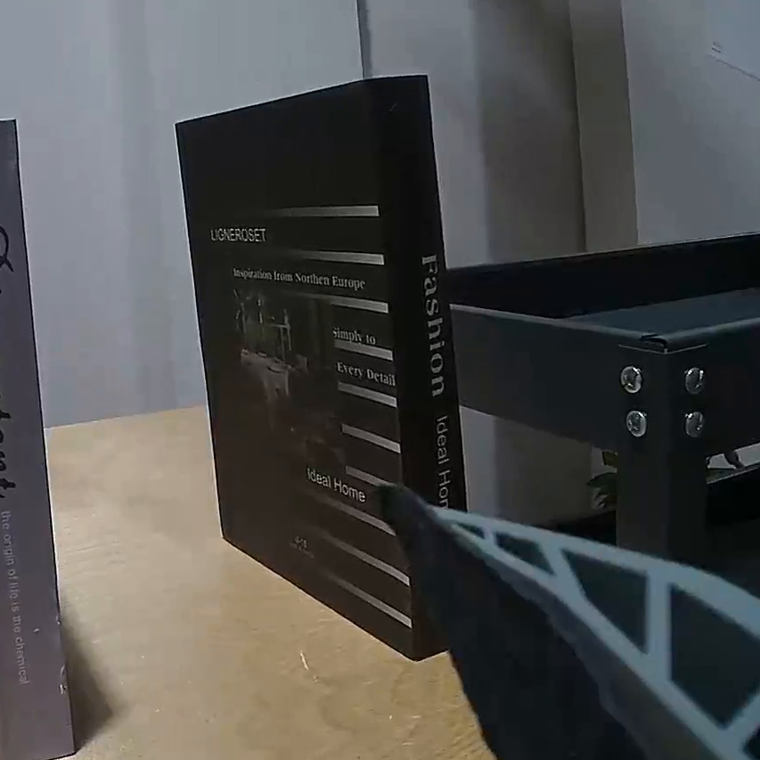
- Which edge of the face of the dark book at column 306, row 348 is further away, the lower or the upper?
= lower
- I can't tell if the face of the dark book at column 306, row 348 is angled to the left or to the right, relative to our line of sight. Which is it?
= left
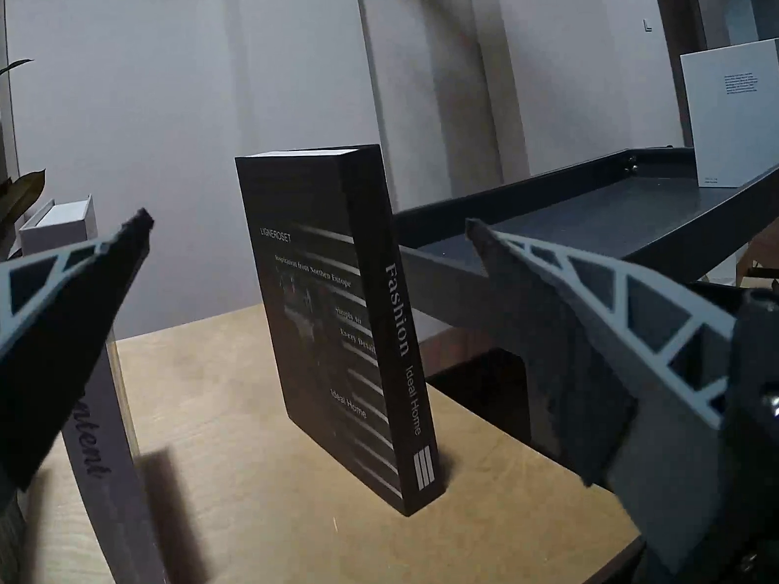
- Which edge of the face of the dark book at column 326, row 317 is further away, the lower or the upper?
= lower
